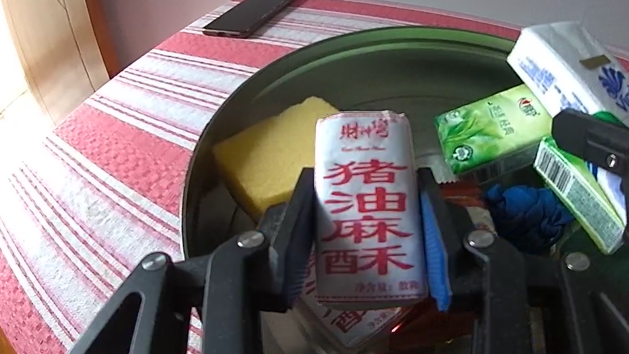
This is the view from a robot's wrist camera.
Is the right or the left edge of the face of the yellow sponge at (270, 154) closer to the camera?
Right
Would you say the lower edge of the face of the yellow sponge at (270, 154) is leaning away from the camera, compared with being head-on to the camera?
No
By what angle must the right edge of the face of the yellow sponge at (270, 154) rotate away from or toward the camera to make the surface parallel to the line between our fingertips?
Turn it toward the camera by 1 degree
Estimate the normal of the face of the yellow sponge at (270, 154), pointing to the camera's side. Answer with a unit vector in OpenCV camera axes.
[-0.08, -0.68, -0.73]
